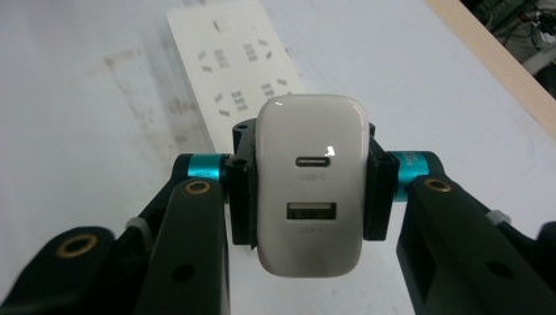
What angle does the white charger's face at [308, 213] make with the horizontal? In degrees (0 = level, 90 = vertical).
32 degrees.
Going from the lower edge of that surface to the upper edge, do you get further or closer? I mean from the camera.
Closer.
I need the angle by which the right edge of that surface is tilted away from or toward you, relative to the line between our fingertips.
1 degree toward.
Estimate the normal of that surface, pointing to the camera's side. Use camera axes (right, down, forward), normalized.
x=-0.01, y=0.14, z=-0.99
